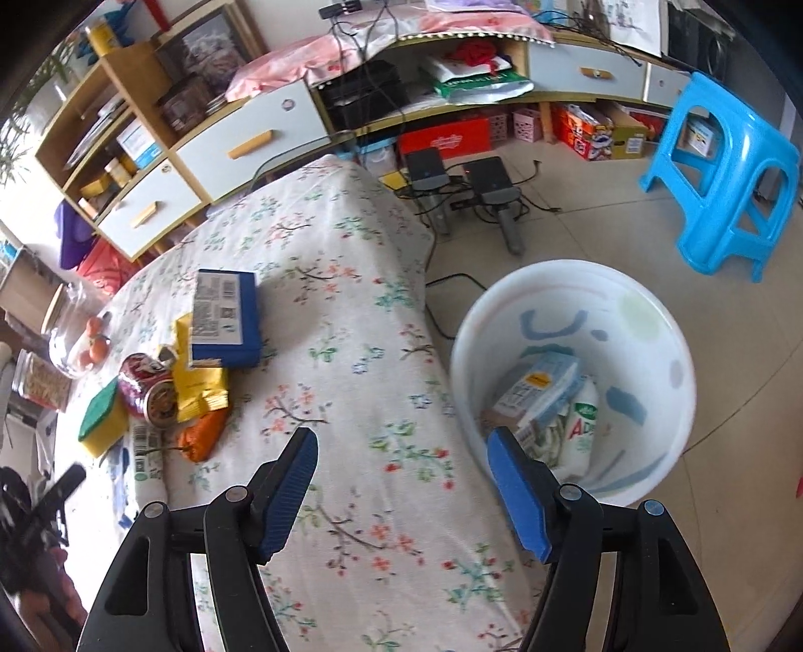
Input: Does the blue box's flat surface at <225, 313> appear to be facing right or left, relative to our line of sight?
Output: right
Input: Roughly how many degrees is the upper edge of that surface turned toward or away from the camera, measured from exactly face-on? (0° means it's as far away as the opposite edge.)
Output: 43° away
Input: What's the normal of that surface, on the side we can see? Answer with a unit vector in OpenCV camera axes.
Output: (0.54, -0.63, -0.55)
